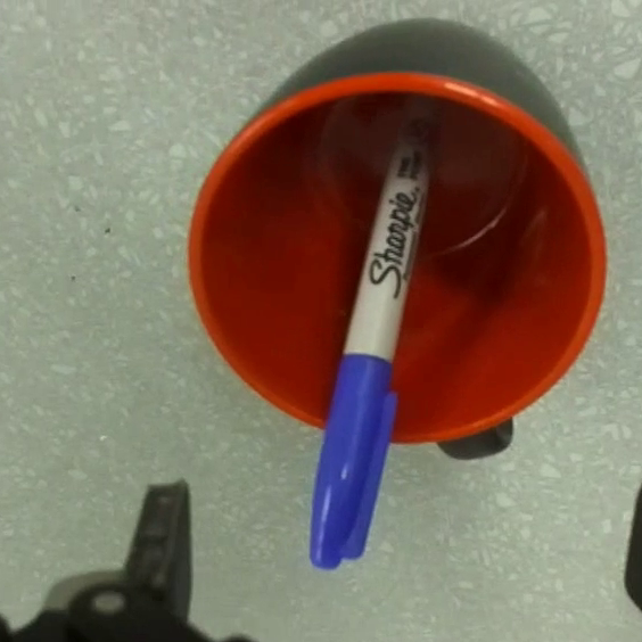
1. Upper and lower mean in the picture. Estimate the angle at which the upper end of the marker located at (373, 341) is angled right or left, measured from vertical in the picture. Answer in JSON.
{"direction": "right", "degrees": 10}
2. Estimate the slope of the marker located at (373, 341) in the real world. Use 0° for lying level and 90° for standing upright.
50°
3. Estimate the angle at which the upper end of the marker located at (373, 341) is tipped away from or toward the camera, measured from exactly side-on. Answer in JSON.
{"direction": "away", "degrees": 18}
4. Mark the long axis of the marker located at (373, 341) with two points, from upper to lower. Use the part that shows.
(418, 98) and (331, 570)
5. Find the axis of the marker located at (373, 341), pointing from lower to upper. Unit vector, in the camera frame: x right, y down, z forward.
[0.18, -0.94, 0.30]
